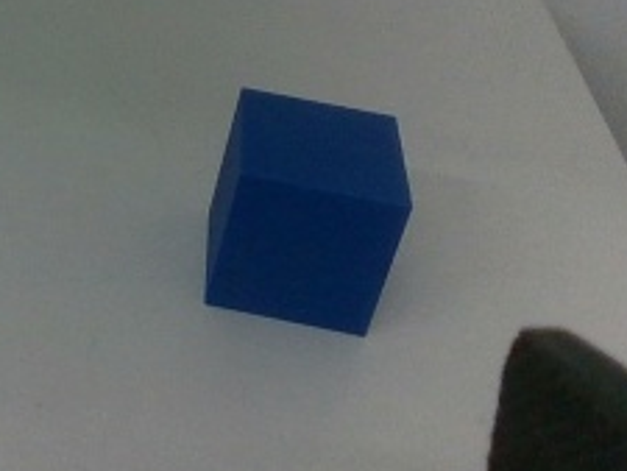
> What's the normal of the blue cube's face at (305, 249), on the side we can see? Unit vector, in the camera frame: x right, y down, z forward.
x=0.05, y=0.64, z=-0.76
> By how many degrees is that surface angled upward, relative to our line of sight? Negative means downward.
-41
